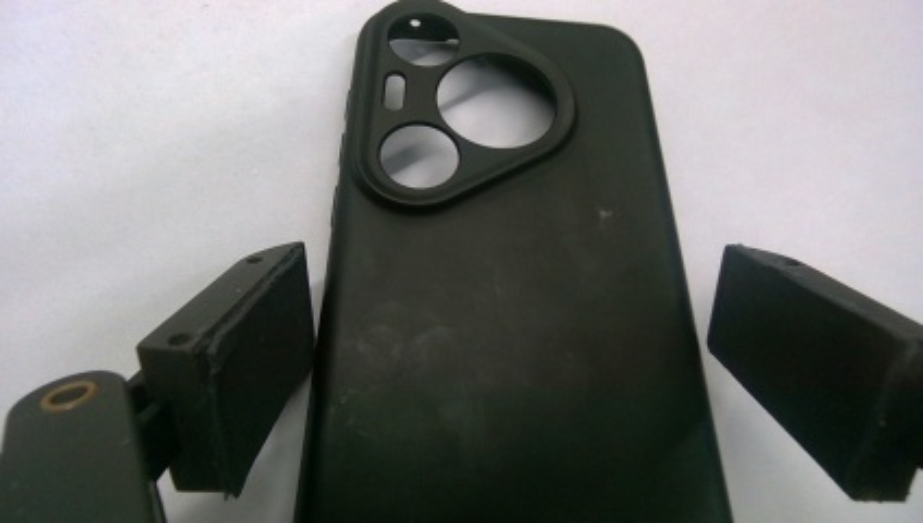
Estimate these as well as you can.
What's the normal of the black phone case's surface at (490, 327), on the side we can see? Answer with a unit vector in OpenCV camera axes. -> (0.06, -0.36, -0.93)
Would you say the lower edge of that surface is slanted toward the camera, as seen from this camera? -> yes
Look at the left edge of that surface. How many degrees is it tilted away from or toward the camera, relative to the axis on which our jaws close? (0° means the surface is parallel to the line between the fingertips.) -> toward the camera by 3 degrees
